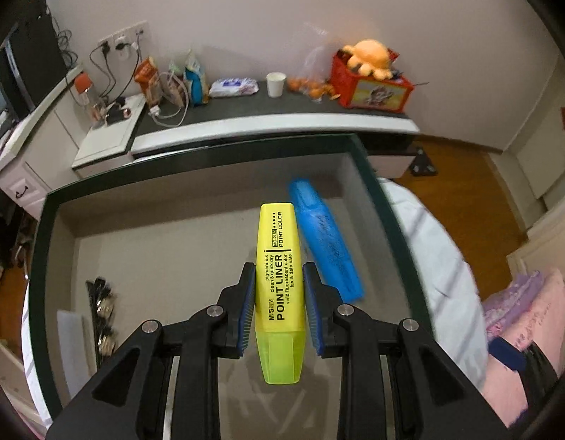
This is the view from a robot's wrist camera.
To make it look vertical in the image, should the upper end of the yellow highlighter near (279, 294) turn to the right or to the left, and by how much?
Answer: Turn it 1 degree right
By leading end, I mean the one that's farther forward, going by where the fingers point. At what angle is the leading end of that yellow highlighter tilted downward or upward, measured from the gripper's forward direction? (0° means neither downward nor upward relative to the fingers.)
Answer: 45 degrees up
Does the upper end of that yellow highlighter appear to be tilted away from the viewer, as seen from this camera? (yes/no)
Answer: Yes
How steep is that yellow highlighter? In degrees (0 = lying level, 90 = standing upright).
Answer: 2 degrees
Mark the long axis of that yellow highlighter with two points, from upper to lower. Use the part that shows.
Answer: (277, 203) and (280, 384)
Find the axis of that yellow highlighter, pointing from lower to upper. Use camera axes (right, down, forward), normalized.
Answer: x=-0.03, y=-0.88, z=0.47
